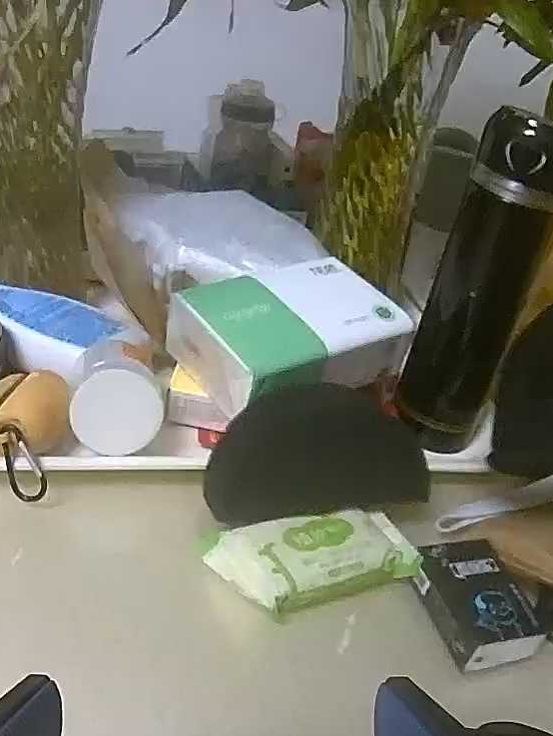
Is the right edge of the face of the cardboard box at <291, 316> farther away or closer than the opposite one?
farther away

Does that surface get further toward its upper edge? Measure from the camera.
yep

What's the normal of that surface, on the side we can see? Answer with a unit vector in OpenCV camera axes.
(0.18, -0.74, -0.65)

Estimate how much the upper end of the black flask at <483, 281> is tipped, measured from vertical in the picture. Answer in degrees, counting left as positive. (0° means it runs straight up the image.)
-21

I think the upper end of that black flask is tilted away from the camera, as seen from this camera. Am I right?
nope

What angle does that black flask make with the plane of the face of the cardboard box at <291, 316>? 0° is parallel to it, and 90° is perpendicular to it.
79°

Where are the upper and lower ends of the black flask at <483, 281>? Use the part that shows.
<541, 117> and <418, 444>

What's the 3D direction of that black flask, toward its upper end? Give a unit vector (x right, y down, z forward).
(0.22, -0.84, -0.50)

